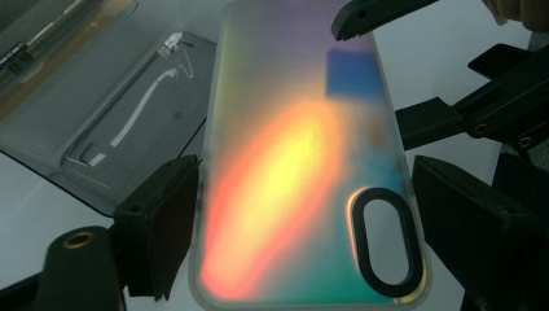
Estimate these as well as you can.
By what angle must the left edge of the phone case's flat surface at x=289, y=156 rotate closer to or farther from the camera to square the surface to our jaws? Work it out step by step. Normal (right, down, forward): (-0.05, -0.49, -0.87)
Line between the fingertips: (1.00, 0.00, 0.00)
Result: Turn it closer to the camera by 3 deg.
